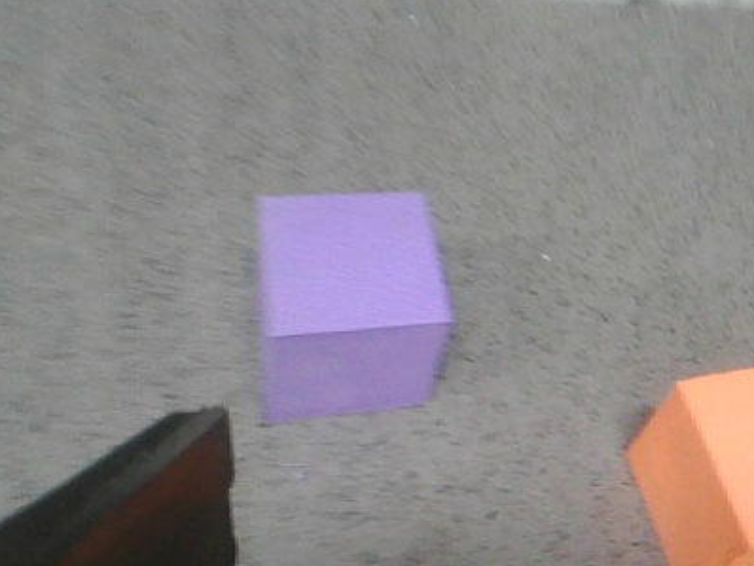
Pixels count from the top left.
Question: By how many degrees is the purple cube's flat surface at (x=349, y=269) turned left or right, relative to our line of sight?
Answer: 4° right

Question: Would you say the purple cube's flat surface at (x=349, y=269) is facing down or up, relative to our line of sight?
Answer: up

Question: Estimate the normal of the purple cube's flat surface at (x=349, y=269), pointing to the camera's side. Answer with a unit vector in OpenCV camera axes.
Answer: [0.08, -0.60, -0.79]

